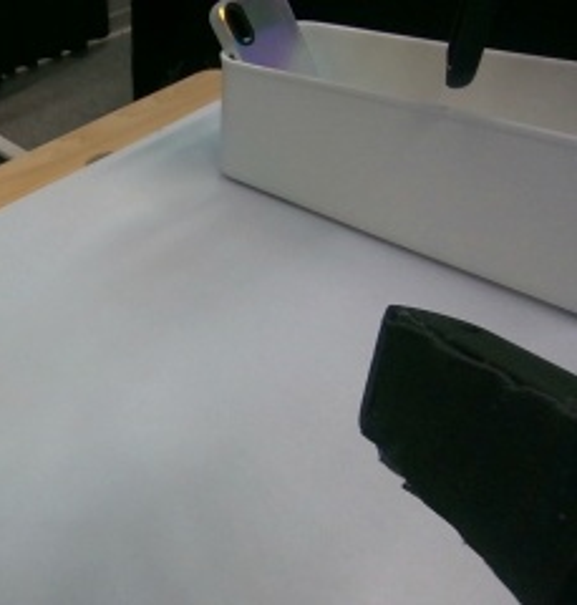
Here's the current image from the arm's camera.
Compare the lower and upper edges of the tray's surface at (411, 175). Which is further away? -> lower
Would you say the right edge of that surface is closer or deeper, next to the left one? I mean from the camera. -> closer
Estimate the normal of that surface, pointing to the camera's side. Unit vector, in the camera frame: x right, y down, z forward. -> (-0.55, 0.51, -0.66)
